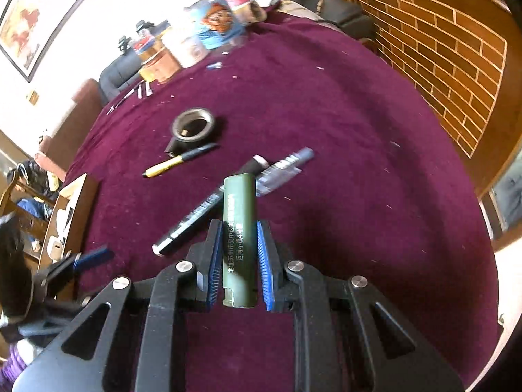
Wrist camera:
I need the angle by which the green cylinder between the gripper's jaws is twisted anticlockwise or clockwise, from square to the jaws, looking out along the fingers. 2 degrees anticlockwise
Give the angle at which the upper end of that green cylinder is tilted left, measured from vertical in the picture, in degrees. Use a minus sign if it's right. 1
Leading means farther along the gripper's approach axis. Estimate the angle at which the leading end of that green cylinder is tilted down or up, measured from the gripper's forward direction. 53 degrees up
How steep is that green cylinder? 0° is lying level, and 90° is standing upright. 12 degrees
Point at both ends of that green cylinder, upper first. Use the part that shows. x=237, y=173 and x=240, y=307
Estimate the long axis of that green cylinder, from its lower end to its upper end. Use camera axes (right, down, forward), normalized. x=-0.06, y=-0.96, z=0.26
